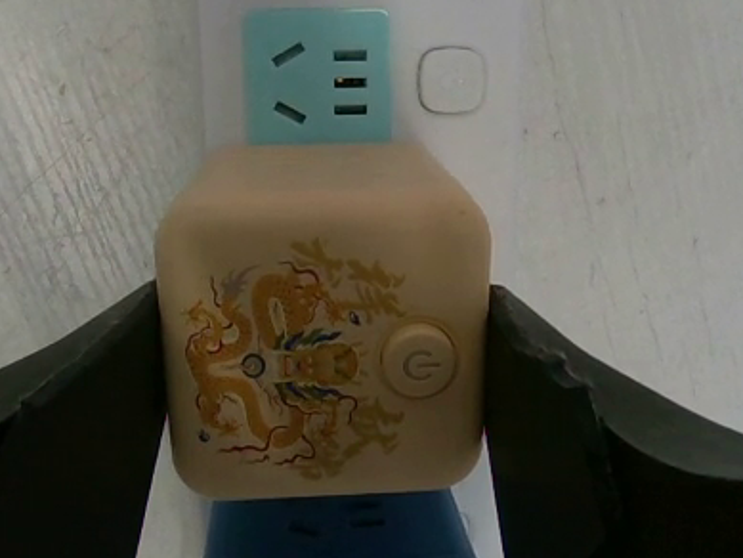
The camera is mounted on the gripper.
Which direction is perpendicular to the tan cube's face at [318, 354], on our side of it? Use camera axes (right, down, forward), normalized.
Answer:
(0.09, 0.33, -0.94)
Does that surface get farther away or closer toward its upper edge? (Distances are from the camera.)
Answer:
Closer
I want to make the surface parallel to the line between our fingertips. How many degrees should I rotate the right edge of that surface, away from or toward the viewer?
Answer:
Turn it 5° toward the viewer
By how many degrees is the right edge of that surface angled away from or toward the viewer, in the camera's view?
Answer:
2° away
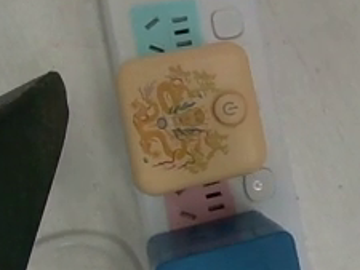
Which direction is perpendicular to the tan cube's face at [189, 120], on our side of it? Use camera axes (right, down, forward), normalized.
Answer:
(0.06, 0.03, -1.00)
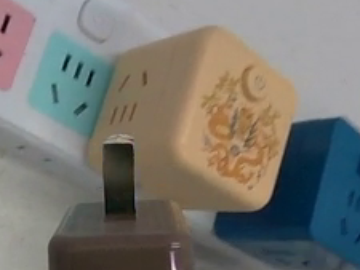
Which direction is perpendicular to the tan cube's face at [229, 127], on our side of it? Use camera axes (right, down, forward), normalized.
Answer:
(0.64, -0.07, -0.76)
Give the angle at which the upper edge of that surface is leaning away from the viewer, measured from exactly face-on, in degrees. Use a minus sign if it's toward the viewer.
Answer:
6
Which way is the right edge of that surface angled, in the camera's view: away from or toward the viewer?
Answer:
Away
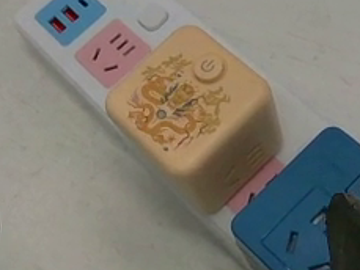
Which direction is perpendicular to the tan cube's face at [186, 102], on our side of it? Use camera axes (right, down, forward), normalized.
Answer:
(-0.25, -0.39, -0.89)
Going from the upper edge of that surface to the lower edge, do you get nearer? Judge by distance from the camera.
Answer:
Yes
